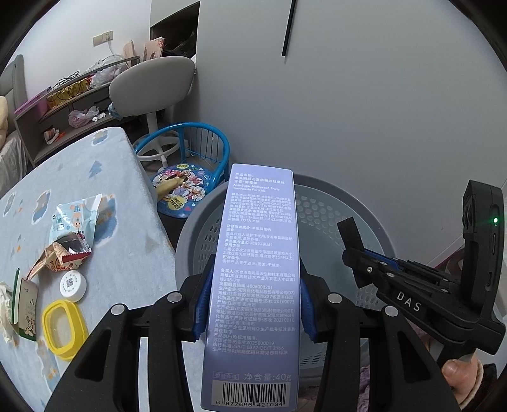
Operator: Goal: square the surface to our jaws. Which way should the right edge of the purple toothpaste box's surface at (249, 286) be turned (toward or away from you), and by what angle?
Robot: turn it toward me by 4°
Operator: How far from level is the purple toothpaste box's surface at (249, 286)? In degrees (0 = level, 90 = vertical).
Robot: 5°
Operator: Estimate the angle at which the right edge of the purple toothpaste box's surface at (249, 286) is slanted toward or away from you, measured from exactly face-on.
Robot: away by 4°
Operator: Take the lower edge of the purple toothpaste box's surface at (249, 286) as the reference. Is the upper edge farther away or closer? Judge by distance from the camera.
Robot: farther away
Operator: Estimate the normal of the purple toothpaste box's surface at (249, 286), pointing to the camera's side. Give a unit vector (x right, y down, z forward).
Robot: x=0.09, y=-0.59, z=-0.80
